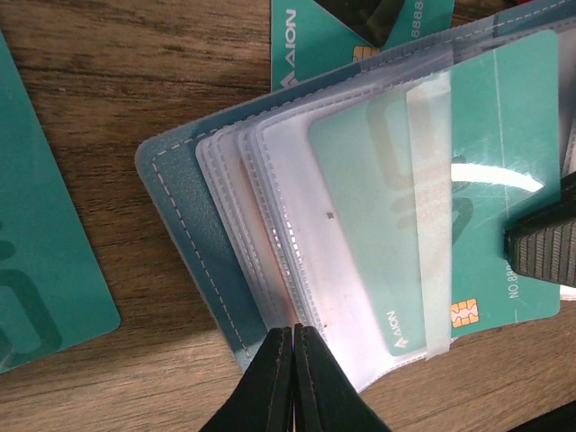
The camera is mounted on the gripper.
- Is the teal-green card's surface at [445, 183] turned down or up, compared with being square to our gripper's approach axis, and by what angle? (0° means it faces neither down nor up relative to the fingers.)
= 1° down
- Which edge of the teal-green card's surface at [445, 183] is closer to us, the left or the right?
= the left edge
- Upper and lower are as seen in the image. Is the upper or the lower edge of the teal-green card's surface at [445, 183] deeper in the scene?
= the lower edge
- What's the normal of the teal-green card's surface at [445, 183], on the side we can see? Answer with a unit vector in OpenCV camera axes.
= (0.08, 0.43, -0.90)
